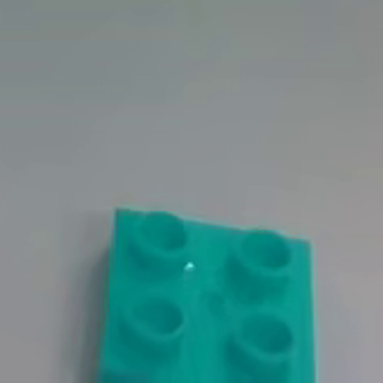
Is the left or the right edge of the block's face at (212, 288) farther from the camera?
The right edge.
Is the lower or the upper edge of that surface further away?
The upper edge.
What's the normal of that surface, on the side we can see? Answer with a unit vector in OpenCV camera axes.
x=0.12, y=-0.64, z=-0.76
